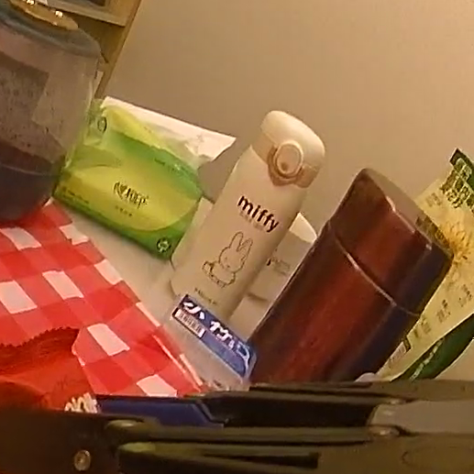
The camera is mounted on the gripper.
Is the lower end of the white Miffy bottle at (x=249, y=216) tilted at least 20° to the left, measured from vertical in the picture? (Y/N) Y
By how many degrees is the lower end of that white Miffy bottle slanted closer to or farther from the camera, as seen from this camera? 18° farther from the camera.
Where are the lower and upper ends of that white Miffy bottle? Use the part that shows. (x=191, y=306) and (x=301, y=122)
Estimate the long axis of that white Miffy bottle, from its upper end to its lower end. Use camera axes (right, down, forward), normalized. [-0.54, 0.77, 0.34]
